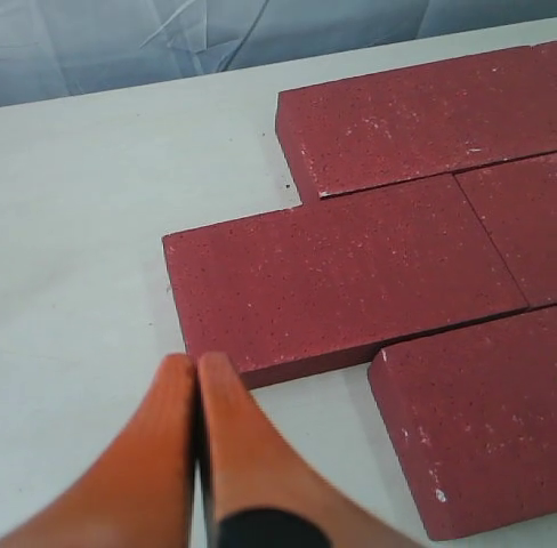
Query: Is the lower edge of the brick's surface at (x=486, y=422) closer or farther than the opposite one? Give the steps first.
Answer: Normal (right, down, forward): x=0.08, y=-0.45, z=-0.89
Result: Closer.
